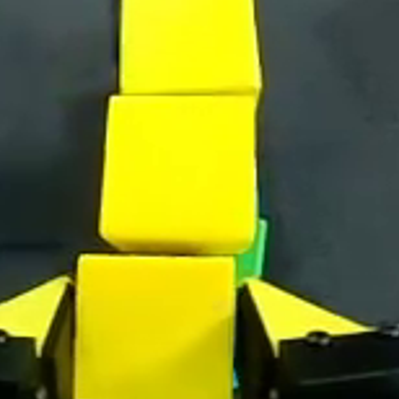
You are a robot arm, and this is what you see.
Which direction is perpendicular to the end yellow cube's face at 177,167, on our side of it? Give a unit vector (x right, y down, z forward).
(-0.07, -0.33, -0.94)
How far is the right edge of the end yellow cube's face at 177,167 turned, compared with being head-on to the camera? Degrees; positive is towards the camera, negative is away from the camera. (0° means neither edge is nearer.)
7
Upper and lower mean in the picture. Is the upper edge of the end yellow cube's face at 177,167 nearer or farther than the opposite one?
Farther.
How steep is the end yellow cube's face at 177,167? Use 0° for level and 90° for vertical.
9 degrees.
